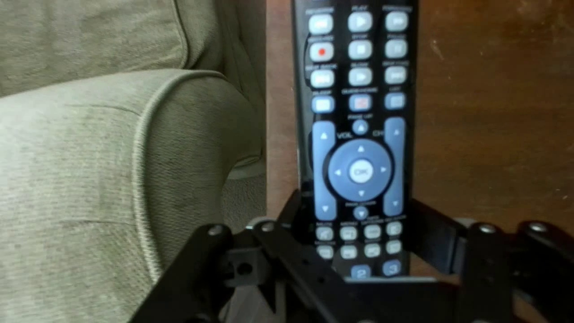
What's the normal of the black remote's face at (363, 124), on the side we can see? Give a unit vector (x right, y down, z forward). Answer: (0.02, 0.16, -0.99)
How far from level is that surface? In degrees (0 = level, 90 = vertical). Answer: 9°.
